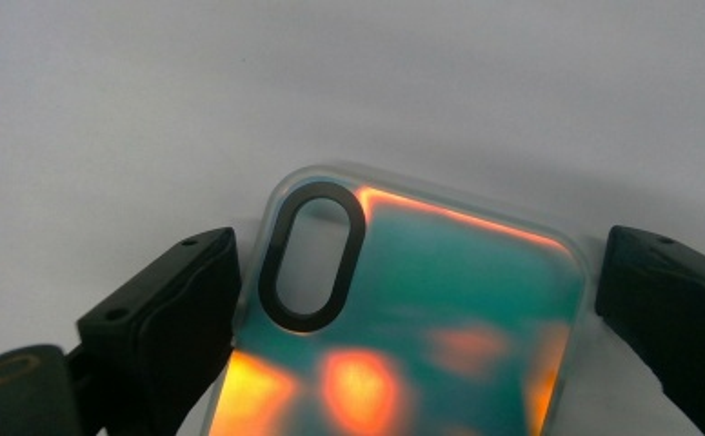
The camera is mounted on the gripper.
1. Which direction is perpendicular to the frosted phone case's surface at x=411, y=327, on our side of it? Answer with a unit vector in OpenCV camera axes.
[-0.08, -0.01, -1.00]
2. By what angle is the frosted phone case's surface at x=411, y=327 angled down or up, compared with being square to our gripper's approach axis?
up by 18 degrees
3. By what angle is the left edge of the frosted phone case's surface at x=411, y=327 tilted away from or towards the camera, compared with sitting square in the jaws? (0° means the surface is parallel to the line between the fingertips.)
away by 1 degree
